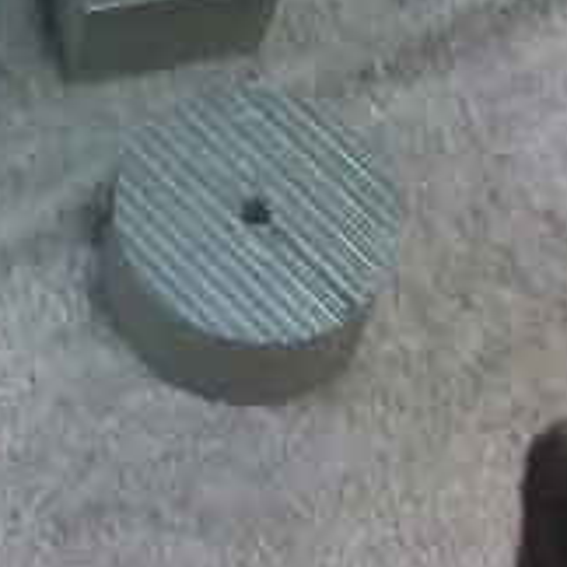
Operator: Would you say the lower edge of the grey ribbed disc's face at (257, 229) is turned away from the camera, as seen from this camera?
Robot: No
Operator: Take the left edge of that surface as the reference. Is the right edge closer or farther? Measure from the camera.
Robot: Farther
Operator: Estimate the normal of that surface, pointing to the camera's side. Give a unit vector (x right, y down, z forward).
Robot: x=0.14, y=-0.39, z=-0.91
